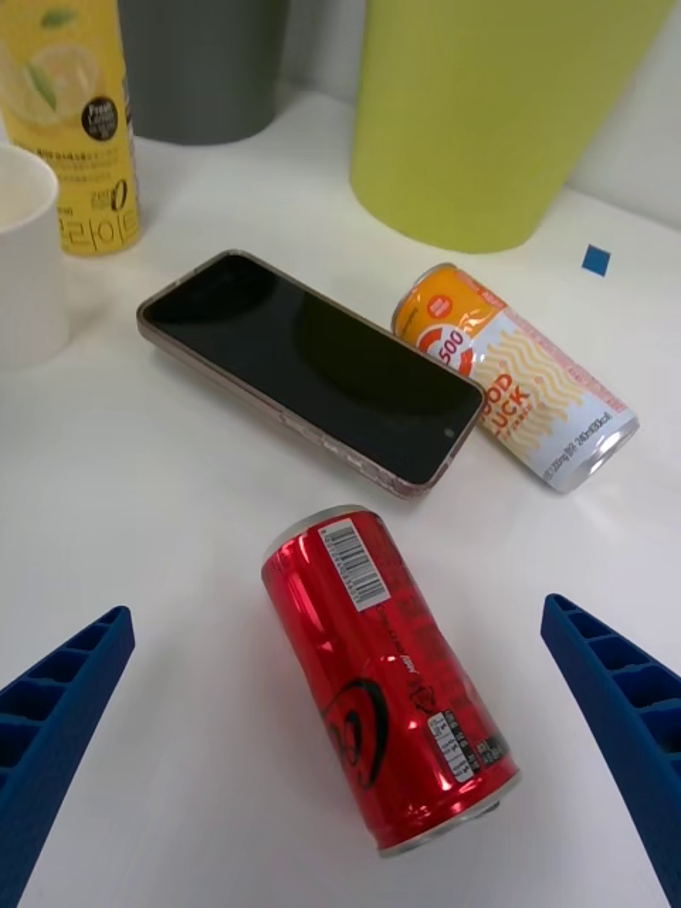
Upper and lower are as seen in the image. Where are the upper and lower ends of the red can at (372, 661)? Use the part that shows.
(307, 518) and (451, 833)

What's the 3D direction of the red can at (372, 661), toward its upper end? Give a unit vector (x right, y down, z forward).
(-0.41, -0.79, 0.46)

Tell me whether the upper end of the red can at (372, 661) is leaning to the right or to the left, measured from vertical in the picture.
to the left

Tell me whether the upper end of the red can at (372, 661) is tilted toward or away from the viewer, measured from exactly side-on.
away from the viewer

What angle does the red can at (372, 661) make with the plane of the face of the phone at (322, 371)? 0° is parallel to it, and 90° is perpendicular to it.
1 deg

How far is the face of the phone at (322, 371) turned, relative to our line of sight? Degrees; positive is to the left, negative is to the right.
-12

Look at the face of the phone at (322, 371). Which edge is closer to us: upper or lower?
the lower edge

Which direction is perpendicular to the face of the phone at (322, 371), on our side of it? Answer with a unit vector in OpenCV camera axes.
(0.18, -0.58, -0.80)

